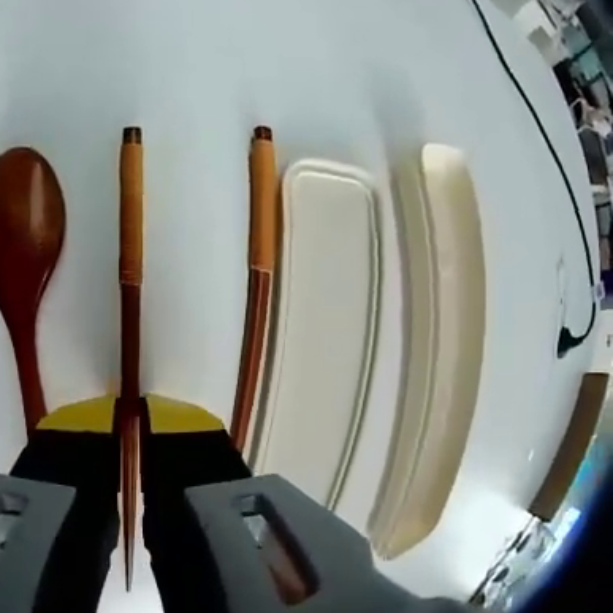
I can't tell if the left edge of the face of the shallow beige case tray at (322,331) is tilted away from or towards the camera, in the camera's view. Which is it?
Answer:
Towards the camera
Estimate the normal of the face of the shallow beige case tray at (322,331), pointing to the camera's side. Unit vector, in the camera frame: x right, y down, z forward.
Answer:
x=0.48, y=0.04, z=-0.88
